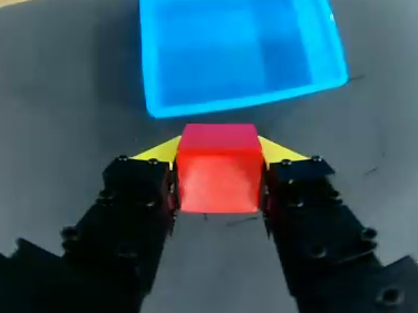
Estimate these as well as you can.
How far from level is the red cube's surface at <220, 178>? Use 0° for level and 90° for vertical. 18 degrees.
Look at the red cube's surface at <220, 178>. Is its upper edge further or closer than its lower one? Closer.
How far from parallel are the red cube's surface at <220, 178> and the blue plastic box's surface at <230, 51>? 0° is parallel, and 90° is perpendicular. 17 degrees.
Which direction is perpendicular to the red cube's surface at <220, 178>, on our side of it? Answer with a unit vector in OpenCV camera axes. (-0.03, 0.43, -0.90)
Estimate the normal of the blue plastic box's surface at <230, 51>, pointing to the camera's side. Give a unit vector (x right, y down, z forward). (0.11, 0.18, -0.98)
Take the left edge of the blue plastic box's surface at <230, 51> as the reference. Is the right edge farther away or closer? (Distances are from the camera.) Farther away.
